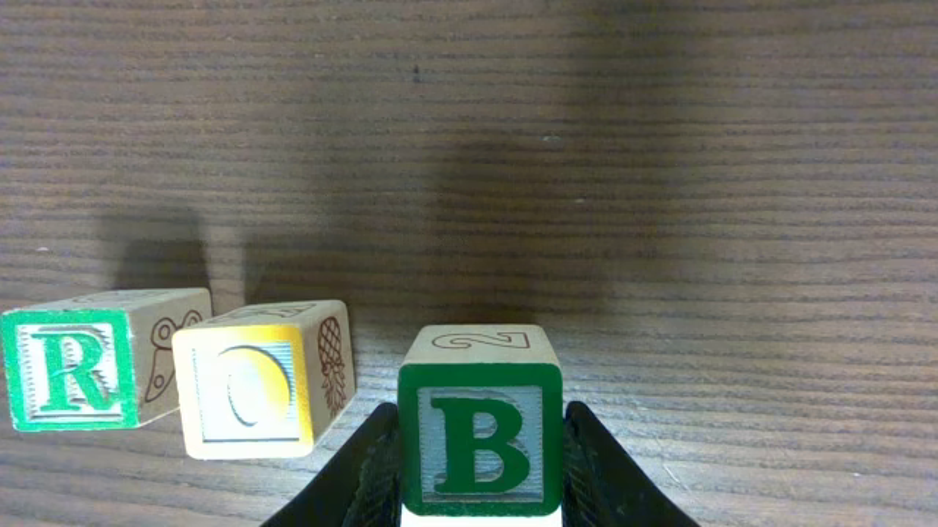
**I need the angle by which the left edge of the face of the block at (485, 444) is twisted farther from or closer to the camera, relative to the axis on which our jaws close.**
Farther from the camera by 2°.

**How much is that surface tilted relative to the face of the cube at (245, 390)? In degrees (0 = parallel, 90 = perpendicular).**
5°.

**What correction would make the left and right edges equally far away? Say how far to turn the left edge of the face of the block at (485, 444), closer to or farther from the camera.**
Turn it closer to the camera by 1°.

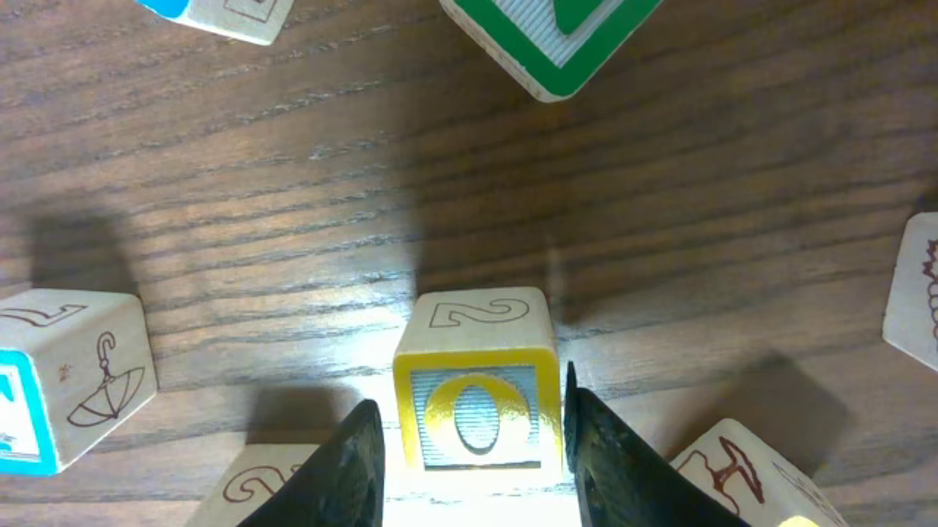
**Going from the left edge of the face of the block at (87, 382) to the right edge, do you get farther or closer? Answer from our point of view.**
Farther.

